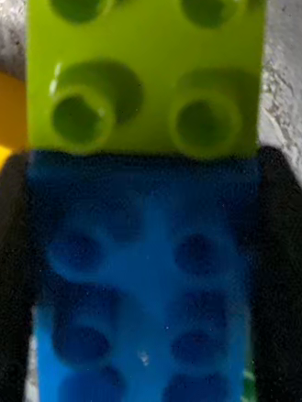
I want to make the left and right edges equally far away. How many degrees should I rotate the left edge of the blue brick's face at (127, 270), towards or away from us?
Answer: 0°
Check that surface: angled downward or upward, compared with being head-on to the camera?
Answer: downward
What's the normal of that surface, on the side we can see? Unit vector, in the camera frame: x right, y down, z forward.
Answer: (0.03, 0.64, -0.77)
